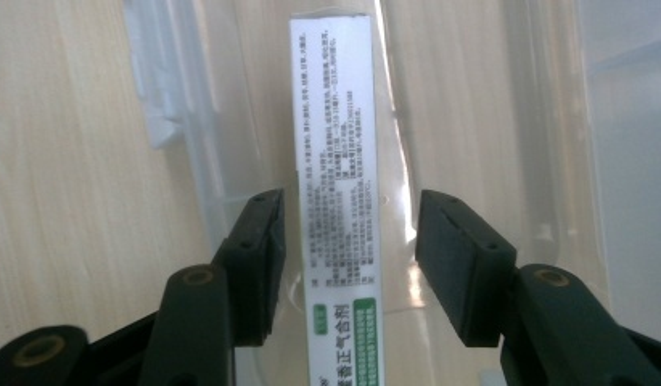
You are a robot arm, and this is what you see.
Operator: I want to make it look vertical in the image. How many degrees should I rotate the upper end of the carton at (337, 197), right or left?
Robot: turn it 1° right
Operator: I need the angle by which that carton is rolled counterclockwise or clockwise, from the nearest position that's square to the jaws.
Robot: 2° counterclockwise
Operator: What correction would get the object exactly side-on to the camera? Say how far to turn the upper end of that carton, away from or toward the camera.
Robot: turn it 9° away from the camera
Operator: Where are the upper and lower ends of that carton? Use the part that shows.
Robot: (332, 13) and (341, 385)
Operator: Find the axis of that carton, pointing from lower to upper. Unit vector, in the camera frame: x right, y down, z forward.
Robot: x=-0.03, y=-0.99, z=-0.11
